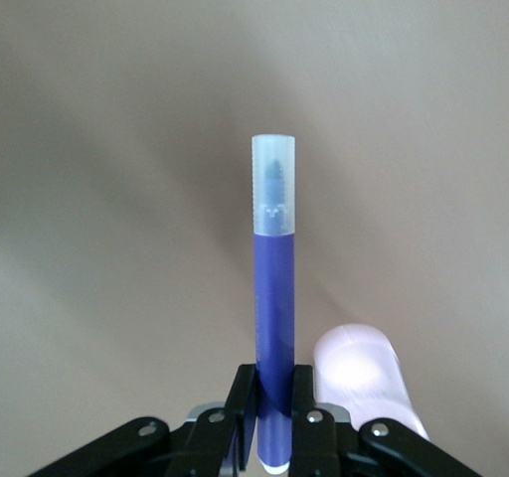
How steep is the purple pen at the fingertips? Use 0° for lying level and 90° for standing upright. 18°.
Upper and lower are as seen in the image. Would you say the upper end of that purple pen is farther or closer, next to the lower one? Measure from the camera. Closer.
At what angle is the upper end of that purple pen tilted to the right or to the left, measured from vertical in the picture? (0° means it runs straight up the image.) 1° to the left.
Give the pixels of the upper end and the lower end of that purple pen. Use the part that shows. (272,134) and (277,474)
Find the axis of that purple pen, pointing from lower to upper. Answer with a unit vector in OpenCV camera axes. x=-0.02, y=-0.99, z=-0.14
